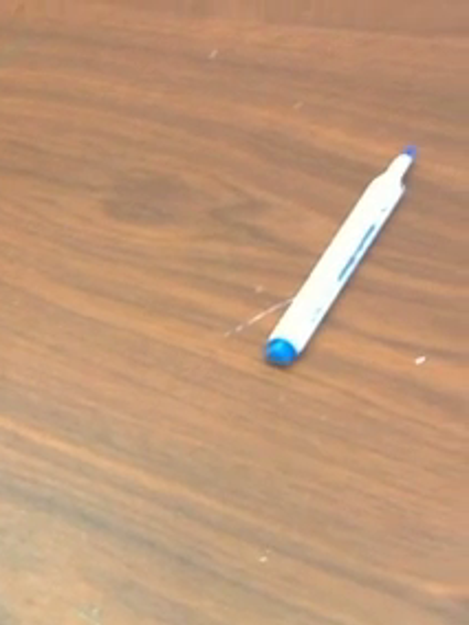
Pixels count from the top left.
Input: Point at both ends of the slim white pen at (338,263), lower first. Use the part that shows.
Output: (272,363) and (414,149)
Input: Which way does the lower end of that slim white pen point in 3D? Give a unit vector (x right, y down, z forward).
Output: (-0.43, 0.74, -0.51)
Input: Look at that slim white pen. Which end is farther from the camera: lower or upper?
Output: upper
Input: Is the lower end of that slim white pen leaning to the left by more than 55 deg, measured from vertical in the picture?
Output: no
